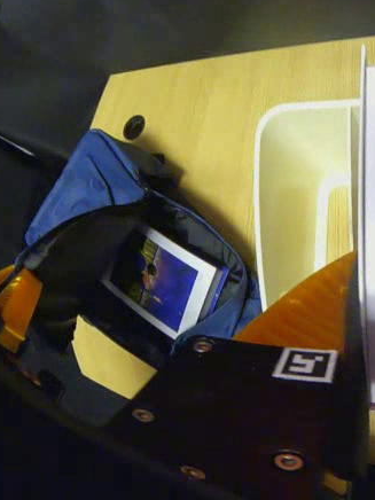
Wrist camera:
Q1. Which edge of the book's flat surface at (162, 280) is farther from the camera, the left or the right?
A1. left

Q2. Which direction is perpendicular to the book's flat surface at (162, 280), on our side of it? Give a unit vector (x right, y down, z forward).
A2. (-0.53, 0.01, -0.85)

